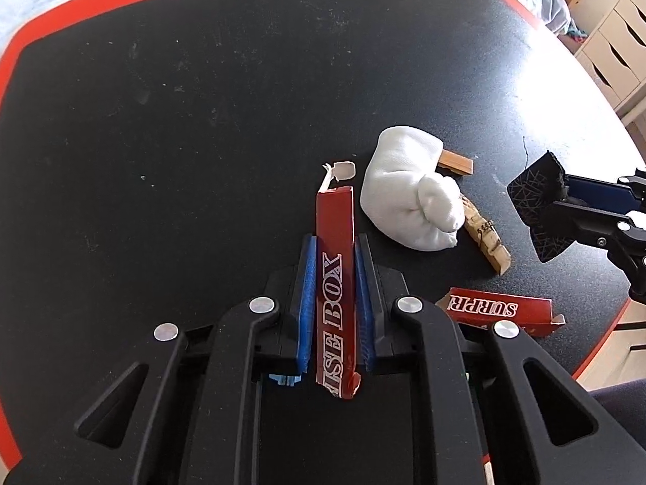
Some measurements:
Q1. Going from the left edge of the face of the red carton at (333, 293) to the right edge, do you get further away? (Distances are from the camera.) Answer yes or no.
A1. No

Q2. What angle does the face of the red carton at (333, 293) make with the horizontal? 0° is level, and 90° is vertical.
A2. 27°

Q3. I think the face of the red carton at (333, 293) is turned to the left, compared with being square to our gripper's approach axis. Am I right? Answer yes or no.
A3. Yes

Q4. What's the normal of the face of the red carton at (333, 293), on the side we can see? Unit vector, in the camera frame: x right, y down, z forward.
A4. x=-0.33, y=-0.18, z=-0.93

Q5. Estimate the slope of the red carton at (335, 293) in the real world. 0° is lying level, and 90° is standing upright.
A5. 4°

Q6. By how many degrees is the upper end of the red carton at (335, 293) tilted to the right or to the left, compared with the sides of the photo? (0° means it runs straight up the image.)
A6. To the left by 1°

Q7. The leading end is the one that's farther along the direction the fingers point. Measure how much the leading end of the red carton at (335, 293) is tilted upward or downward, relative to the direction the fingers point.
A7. Upward by 50°

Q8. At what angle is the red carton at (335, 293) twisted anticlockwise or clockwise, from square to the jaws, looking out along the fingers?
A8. Anticlockwise by 1°

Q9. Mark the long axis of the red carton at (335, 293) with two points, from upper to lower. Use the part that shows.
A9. (333, 186) and (337, 399)

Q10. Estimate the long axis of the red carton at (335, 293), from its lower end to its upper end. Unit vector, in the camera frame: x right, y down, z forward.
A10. x=0.00, y=-0.98, z=0.19

